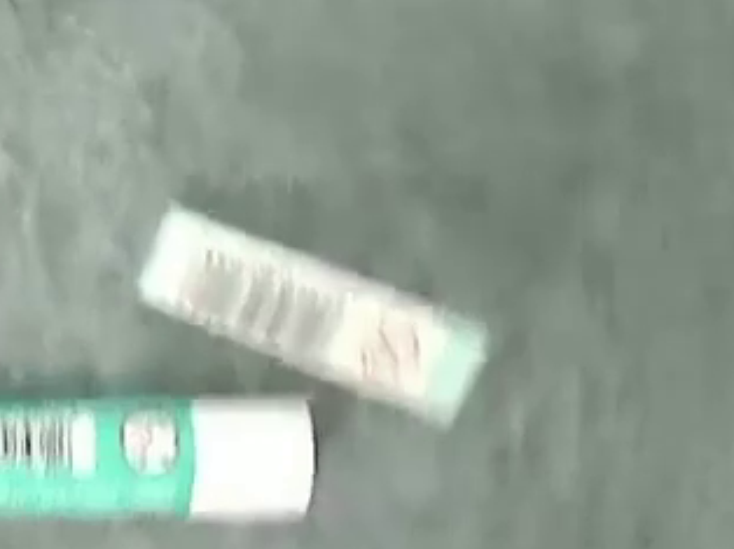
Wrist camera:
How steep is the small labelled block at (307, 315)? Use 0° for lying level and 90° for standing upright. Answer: 1°
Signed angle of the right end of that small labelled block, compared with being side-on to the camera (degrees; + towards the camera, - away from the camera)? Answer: -15
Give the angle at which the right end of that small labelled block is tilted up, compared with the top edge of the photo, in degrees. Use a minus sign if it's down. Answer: -21
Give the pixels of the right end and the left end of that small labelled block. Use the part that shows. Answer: (476, 379) and (147, 254)
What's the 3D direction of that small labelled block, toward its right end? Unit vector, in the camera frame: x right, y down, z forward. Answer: [0.88, 0.37, 0.29]
